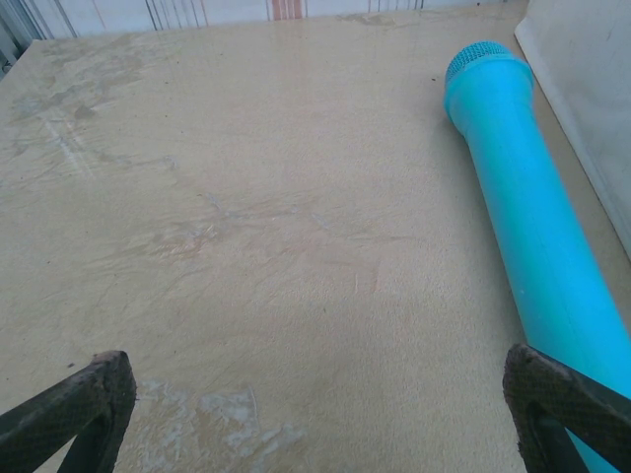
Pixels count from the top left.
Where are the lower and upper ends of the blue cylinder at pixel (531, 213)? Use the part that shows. (601, 399) and (467, 47)
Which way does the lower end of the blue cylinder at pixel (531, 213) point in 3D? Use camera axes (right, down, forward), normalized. x=-0.01, y=0.83, z=-0.55
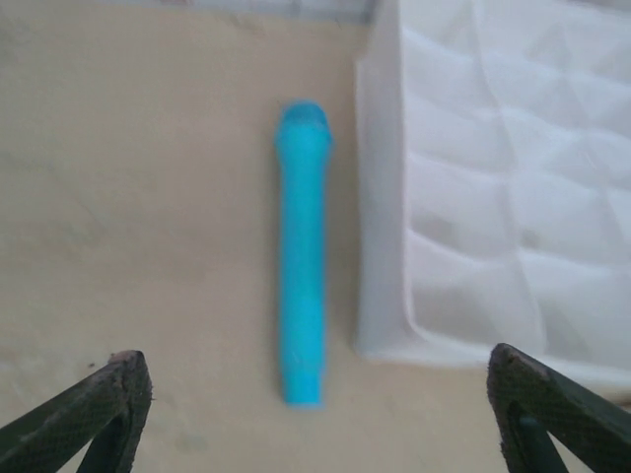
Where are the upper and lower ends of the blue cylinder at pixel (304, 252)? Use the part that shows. (305, 101) and (303, 407)
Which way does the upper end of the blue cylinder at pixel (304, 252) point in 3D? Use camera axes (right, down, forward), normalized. x=0.00, y=-0.94, z=0.33
